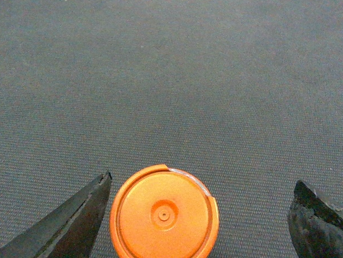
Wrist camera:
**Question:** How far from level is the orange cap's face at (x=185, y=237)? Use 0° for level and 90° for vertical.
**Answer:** 6°

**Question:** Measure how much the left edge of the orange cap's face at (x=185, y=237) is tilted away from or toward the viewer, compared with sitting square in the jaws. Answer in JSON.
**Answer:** {"direction": "toward", "degrees": 1}

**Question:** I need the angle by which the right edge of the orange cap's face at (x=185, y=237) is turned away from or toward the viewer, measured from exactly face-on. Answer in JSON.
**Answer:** {"direction": "away", "degrees": 3}

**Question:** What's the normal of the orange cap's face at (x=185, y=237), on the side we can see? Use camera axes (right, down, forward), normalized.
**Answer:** (0.01, -0.50, -0.87)

